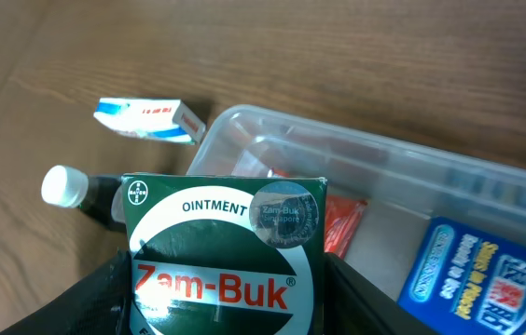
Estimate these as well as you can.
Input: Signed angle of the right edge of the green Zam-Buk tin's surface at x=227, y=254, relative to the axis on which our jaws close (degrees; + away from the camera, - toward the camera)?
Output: -11
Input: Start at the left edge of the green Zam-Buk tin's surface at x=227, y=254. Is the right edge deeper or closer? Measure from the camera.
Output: closer
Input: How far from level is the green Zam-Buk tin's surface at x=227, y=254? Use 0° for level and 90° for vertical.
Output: 23°
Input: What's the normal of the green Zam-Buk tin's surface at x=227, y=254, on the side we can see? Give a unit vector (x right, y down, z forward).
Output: x=-0.07, y=-0.07, z=-1.00
